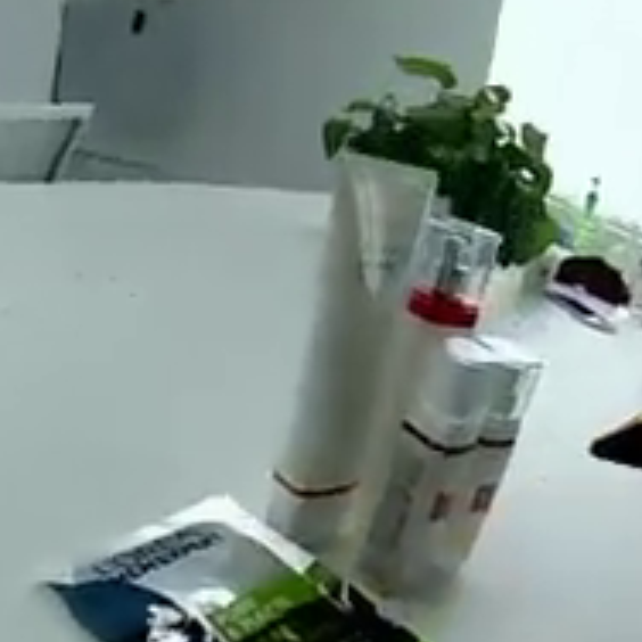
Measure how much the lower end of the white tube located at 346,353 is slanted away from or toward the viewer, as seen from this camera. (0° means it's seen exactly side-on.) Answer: 19° away.
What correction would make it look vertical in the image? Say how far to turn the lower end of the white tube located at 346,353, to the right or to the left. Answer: Turn it 12° right.
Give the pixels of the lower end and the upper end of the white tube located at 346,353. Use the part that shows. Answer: 300,547 and 382,160
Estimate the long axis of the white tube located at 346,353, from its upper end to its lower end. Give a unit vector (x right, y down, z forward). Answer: (-0.19, 0.94, 0.27)
